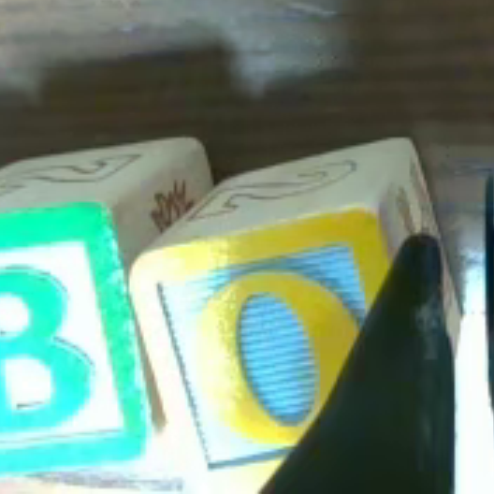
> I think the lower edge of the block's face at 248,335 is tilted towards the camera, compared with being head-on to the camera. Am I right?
no
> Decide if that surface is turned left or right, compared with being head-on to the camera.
left
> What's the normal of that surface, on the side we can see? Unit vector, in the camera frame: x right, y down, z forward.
(-0.24, 0.32, -0.92)
